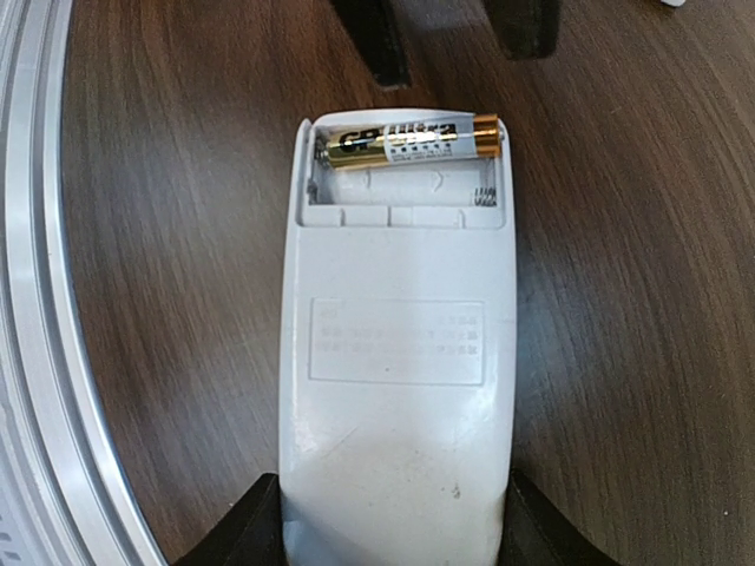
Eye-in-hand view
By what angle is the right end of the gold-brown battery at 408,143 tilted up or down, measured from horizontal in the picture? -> 7 deg up.
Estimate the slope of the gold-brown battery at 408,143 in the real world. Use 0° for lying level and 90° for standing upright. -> 8 deg.
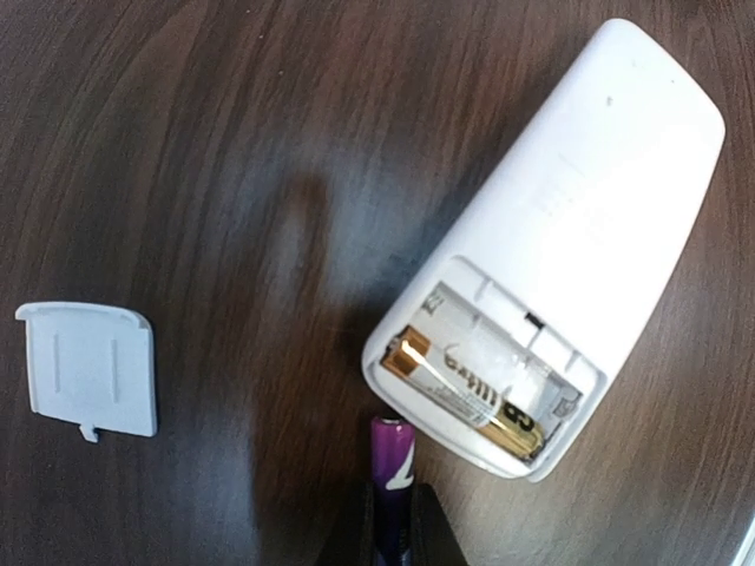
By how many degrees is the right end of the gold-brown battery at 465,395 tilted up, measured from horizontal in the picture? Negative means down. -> -36
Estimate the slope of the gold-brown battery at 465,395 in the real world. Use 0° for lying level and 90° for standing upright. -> 2 deg.
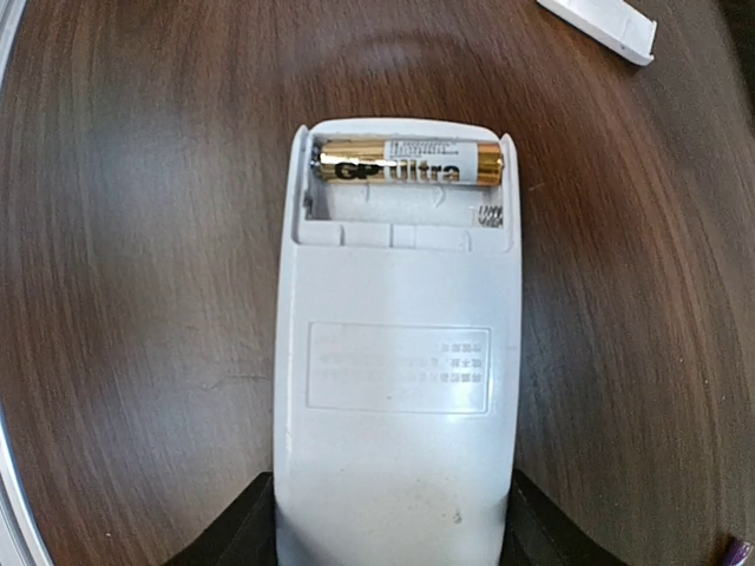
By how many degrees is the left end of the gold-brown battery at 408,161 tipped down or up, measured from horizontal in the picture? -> 1 deg up.
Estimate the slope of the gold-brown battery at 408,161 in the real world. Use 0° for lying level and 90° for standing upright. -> 3 deg.
